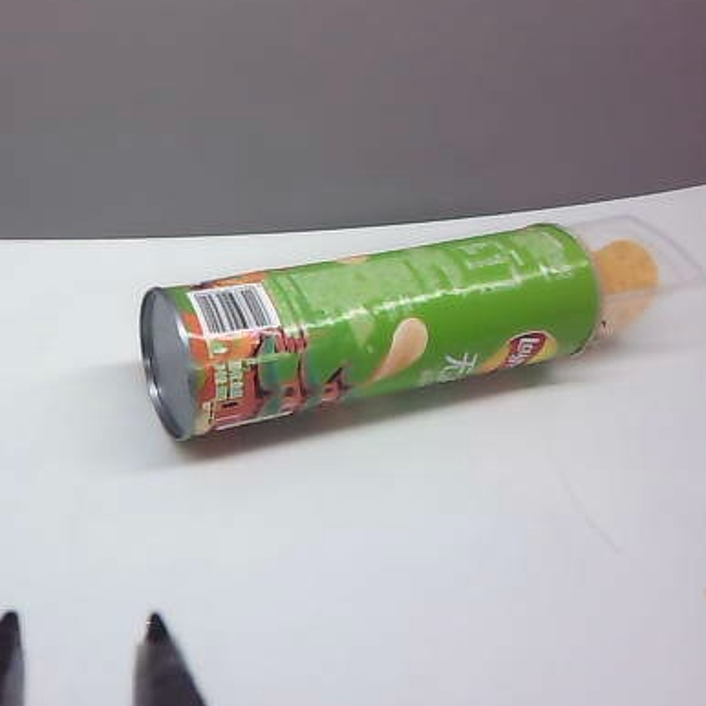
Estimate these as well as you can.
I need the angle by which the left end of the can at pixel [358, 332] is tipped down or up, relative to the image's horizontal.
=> 12 deg down.
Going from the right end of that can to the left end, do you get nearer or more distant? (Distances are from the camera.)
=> Nearer.
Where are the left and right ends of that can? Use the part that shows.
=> [145, 376] and [601, 282]
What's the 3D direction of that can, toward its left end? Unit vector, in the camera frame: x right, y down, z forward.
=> (-0.85, 0.19, -0.49)
